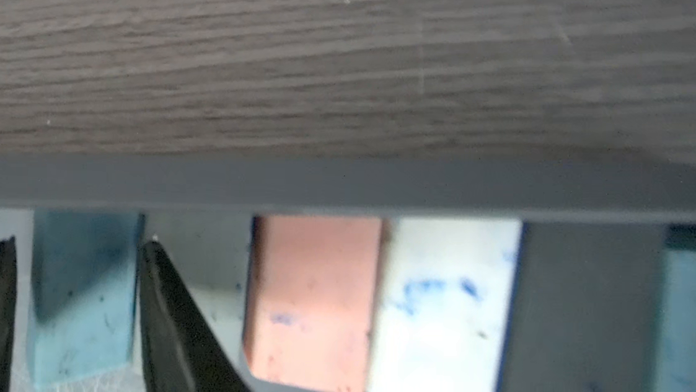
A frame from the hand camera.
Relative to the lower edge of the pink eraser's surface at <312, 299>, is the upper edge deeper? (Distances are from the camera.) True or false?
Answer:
False.
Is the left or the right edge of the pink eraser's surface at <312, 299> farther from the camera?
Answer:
The right edge.
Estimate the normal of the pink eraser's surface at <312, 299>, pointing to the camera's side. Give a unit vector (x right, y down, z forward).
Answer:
x=0.36, y=0.37, z=-0.85
